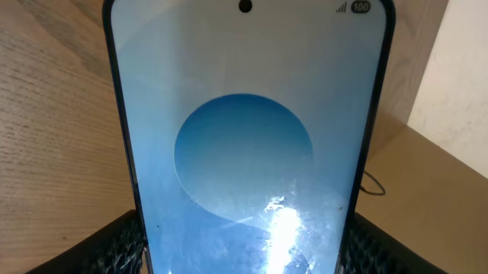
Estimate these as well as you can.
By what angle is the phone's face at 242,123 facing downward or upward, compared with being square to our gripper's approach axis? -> 5 degrees up
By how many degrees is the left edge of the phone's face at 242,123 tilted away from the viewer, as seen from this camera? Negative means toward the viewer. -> 4
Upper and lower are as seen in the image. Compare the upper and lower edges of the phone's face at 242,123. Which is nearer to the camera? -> upper
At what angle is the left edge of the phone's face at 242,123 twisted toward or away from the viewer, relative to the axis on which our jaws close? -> 3 degrees away
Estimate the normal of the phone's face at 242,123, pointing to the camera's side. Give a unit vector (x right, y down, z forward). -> x=-0.06, y=0.35, z=-0.93
